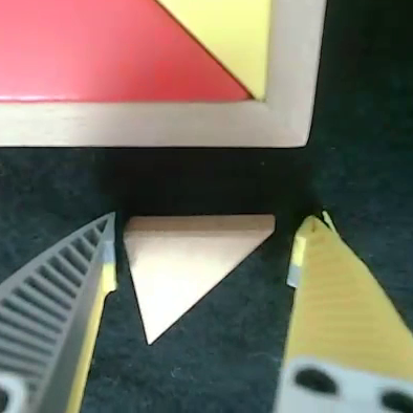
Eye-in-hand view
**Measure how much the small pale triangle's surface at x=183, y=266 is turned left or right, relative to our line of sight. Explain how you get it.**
Normal (right, down, forward): [-0.02, 0.49, -0.87]
Result: Left by 5 degrees

